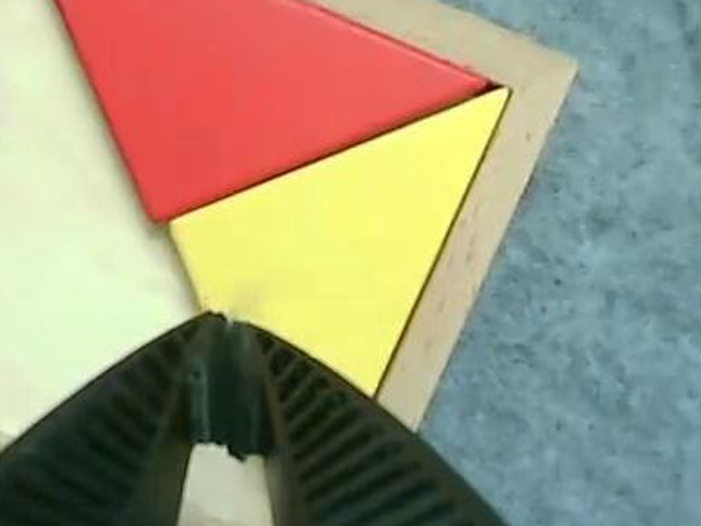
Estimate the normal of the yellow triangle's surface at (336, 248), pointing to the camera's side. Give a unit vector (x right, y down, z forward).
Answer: x=0.08, y=0.19, z=-0.98
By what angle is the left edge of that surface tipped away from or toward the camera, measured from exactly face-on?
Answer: toward by 4°
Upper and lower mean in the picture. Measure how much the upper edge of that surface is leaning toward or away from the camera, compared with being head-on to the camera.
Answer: toward by 10°
